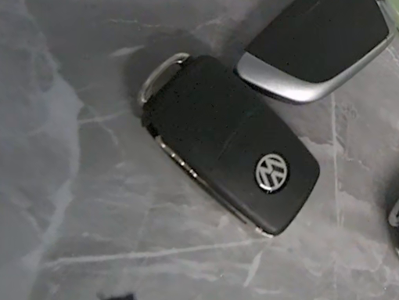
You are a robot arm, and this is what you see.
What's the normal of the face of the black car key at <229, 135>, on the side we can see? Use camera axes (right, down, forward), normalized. x=0.21, y=-0.09, z=-0.97
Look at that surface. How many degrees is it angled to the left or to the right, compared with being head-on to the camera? Right by 15 degrees.
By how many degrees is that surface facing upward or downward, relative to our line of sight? Up by 7 degrees.
